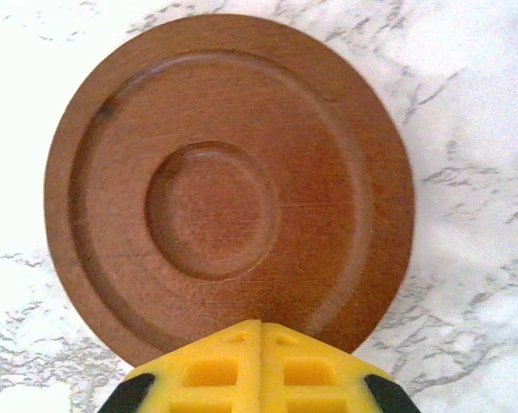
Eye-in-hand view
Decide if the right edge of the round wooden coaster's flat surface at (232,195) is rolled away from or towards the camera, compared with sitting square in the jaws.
towards the camera
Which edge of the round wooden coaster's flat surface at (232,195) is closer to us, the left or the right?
the right edge
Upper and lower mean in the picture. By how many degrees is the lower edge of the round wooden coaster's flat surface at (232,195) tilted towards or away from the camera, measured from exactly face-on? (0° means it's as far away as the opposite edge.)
4° away from the camera
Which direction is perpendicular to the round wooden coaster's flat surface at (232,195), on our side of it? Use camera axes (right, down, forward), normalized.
x=-0.20, y=0.09, z=-0.98
